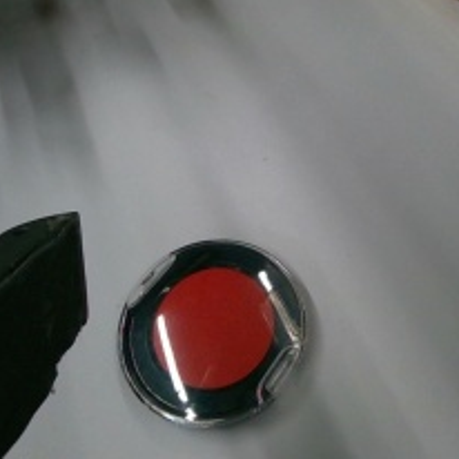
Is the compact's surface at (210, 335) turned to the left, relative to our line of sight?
Yep.
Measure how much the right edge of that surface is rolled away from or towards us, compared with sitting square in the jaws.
5 degrees towards us.
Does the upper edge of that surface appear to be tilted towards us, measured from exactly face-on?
Nope.
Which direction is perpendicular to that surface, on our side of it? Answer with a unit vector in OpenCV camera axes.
[-0.15, -0.50, -0.85]
